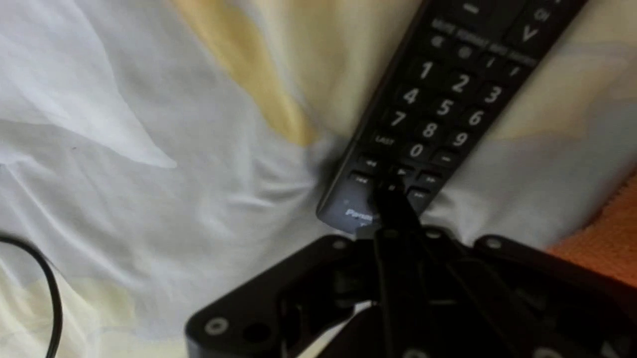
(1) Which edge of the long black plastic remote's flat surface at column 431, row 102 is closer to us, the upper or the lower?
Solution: upper
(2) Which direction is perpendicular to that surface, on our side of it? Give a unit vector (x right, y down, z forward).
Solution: (-0.05, 0.55, -0.84)
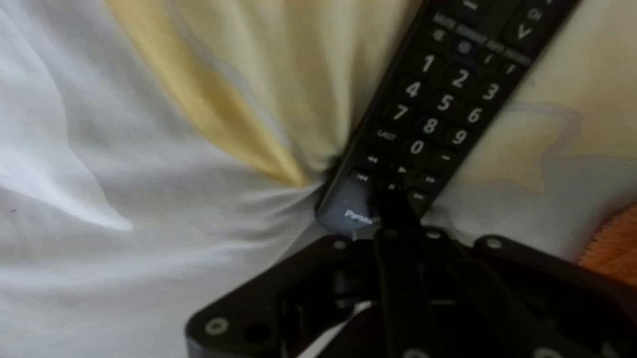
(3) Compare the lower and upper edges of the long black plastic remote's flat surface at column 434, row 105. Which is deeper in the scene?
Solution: lower
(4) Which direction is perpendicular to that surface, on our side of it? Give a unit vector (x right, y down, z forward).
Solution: (-0.02, 0.36, -0.93)
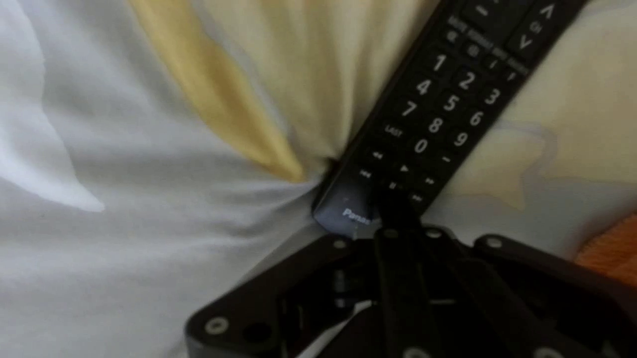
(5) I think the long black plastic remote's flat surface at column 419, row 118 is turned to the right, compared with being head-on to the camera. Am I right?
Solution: yep
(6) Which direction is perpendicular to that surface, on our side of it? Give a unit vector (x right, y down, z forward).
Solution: (0.08, 0.28, -0.96)
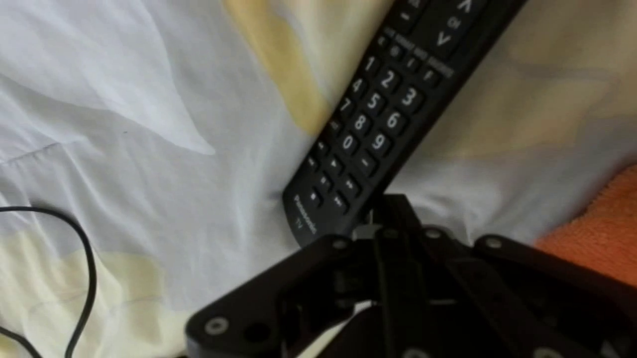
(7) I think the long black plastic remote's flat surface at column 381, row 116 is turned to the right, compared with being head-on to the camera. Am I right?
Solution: nope
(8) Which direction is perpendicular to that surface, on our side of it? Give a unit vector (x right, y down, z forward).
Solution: (-0.74, -0.06, -0.67)
